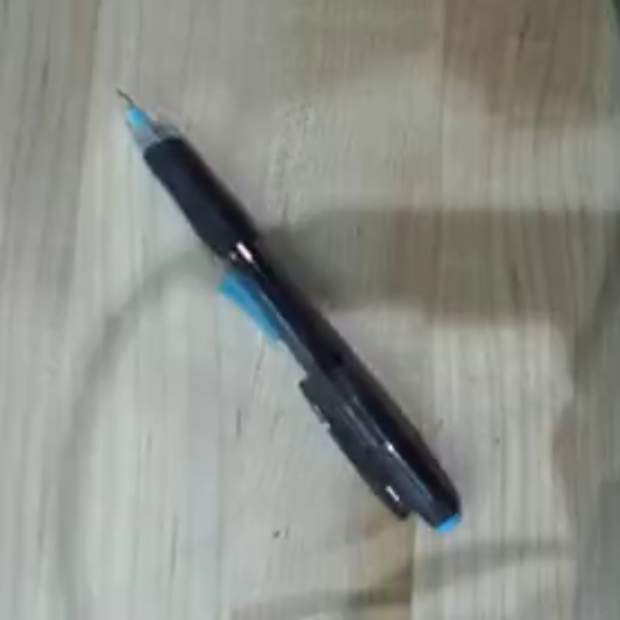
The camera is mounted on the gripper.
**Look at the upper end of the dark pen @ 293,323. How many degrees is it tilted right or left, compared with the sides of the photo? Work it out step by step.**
Ends: upper 122,91; lower 447,530
Result: 37 degrees left

